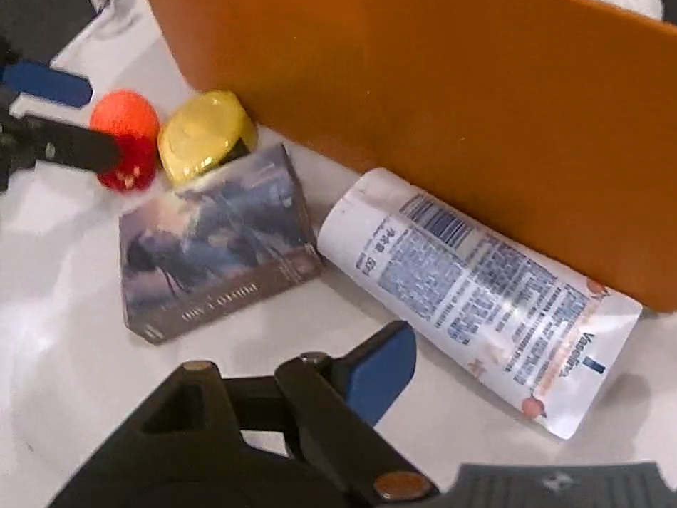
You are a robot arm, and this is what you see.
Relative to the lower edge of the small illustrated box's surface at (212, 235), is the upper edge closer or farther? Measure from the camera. farther
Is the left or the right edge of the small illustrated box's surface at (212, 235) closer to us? right
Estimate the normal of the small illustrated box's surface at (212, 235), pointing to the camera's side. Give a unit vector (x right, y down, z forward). (-0.28, -0.48, -0.84)
